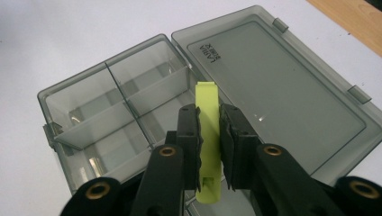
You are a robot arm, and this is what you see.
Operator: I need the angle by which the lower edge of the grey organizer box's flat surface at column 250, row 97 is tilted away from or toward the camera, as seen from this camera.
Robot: Toward by 27 deg
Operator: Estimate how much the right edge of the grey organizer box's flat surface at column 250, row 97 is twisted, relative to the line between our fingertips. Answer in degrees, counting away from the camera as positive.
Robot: -2
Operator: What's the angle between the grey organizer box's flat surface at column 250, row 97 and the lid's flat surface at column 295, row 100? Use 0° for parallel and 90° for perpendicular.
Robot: 0 deg
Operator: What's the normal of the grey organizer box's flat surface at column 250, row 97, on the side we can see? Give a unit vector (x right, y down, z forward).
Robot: x=-0.03, y=-0.39, z=-0.92
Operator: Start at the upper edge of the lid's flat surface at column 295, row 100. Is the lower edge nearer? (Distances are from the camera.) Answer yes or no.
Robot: Yes
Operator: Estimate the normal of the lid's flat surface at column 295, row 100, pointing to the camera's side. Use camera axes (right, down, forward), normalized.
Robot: x=-0.03, y=-0.39, z=-0.92
